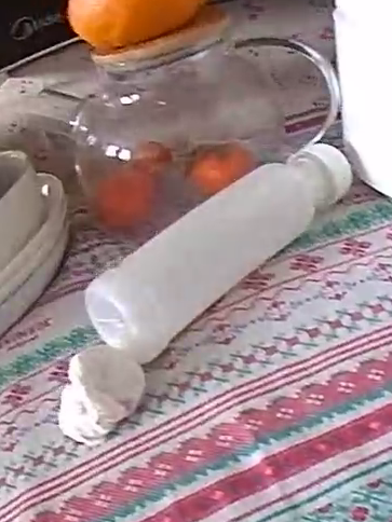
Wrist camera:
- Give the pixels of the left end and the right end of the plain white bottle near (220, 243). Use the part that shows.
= (105, 343) and (344, 155)
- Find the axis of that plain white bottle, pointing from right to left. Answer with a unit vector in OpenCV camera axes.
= x=-0.68, y=0.54, z=-0.51
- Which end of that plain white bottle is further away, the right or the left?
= the right end
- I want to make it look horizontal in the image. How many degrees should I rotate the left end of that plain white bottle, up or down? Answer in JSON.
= {"turn": "up", "degrees": 38}
